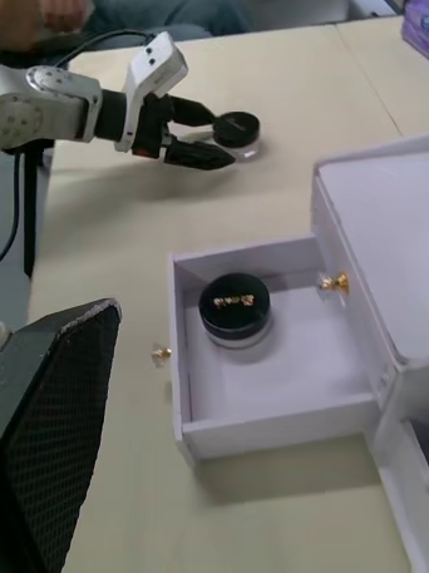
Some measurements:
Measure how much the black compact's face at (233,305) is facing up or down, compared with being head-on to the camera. 30° up
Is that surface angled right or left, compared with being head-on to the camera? left
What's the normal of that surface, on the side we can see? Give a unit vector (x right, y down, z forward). (-0.16, -0.52, -0.84)
